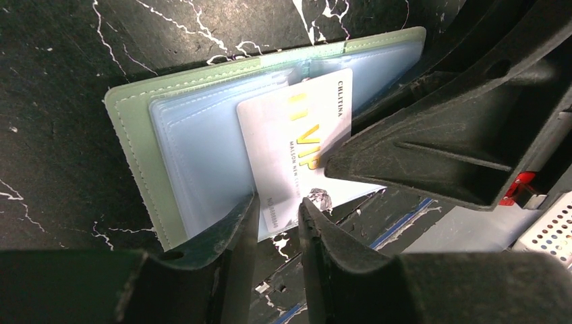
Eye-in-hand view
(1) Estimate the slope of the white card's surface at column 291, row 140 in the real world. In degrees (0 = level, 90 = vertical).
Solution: 6°
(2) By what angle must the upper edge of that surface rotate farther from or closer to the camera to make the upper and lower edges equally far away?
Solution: Turn it farther from the camera by 29°
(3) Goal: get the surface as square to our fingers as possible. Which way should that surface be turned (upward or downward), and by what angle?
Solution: Turn it downward by 17°
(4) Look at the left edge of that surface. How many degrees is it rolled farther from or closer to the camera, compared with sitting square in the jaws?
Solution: Closer to the camera by 24°
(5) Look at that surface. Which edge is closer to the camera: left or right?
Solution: The left edge
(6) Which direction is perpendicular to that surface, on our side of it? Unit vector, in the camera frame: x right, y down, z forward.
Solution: (0.41, 0.50, -0.76)
